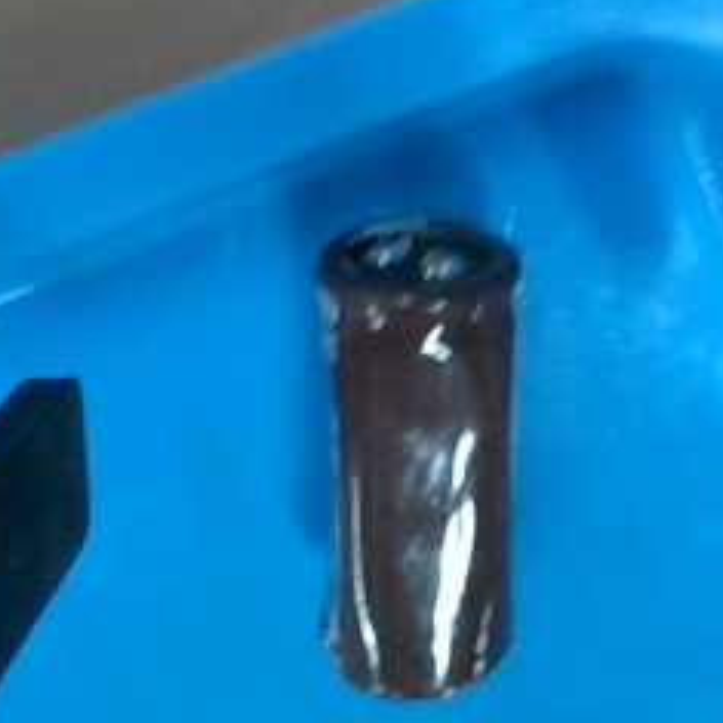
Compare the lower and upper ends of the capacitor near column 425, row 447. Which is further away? The lower end.
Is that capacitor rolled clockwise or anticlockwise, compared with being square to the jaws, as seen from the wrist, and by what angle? 0°.
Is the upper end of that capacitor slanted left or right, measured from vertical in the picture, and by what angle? Left by 2°.
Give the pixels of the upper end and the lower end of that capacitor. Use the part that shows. column 418, row 224 and column 433, row 699
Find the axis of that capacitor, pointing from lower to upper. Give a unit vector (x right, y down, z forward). (-0.05, -0.90, -0.44)
